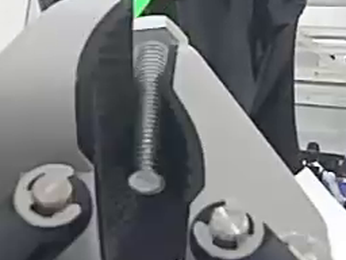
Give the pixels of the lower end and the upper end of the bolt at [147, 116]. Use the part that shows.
[144, 195] and [151, 39]
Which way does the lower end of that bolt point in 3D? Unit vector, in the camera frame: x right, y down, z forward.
[-0.04, 1.00, -0.08]
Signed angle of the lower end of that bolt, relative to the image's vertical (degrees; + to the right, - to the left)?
-3
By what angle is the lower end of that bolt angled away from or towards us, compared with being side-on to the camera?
Towards by 5 deg
